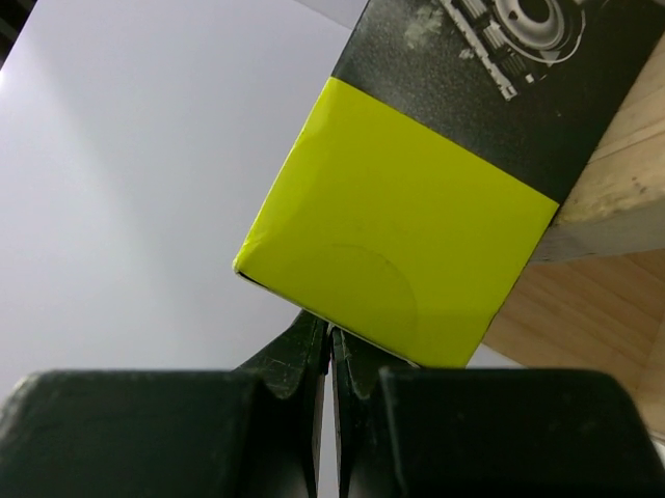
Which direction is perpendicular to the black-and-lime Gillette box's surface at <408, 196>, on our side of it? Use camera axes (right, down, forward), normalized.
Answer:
[-0.08, 0.20, -0.98]
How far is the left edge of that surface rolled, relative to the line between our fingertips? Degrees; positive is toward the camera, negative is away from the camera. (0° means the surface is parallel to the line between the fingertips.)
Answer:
-5
